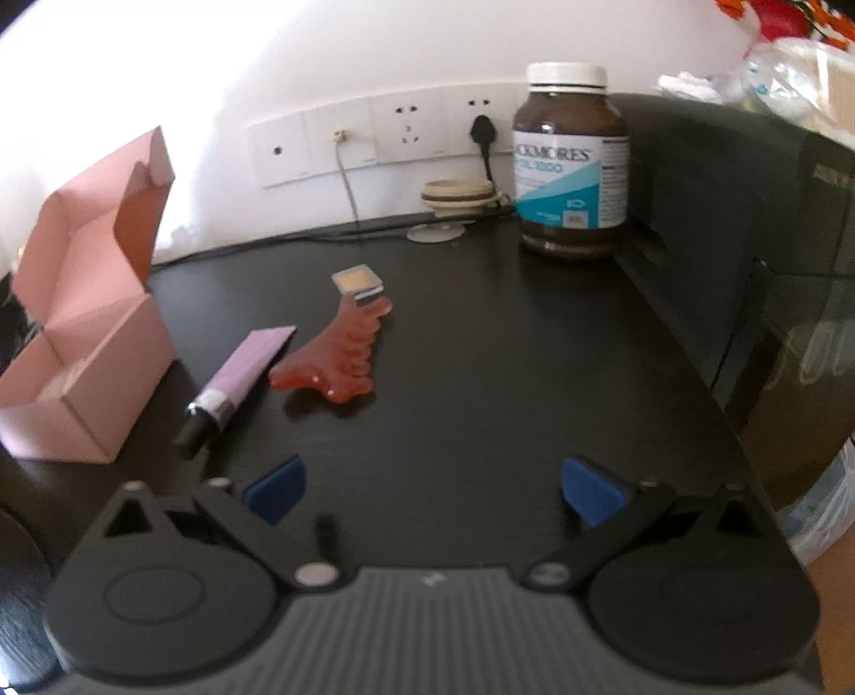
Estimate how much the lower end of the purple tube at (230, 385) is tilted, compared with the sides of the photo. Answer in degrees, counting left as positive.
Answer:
37
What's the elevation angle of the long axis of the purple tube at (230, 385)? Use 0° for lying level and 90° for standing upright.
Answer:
7°
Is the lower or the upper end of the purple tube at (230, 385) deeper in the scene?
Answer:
Upper
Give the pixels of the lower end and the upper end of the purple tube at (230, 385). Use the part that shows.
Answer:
(180, 455) and (285, 318)
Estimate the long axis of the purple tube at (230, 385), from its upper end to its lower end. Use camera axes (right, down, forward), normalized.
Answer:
x=-0.08, y=0.49, z=-0.87
